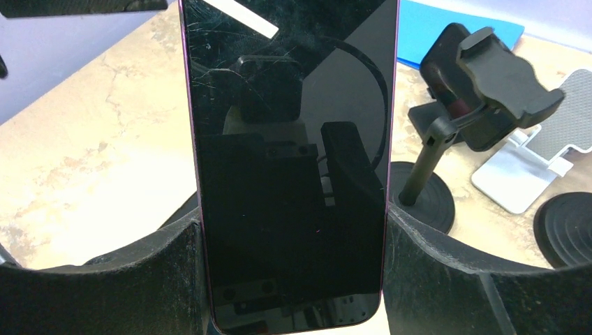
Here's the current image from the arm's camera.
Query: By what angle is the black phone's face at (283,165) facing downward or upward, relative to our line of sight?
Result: 11° down
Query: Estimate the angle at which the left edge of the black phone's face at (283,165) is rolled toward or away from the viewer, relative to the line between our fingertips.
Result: 8° toward
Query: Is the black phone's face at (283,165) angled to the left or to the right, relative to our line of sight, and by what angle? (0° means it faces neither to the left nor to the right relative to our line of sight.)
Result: 5° right
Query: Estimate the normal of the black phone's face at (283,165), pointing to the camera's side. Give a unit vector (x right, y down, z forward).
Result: [0.12, 0.19, -0.97]
